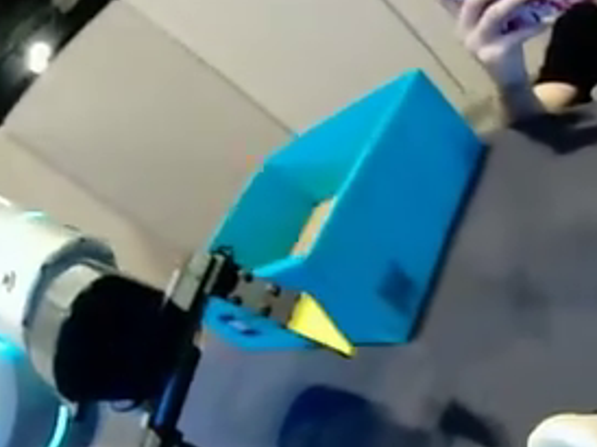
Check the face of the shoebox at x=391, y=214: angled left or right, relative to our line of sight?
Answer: Right
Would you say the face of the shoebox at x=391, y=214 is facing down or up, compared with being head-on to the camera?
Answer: Up
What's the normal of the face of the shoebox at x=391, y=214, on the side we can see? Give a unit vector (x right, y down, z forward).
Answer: x=0.54, y=-0.21, z=-0.81
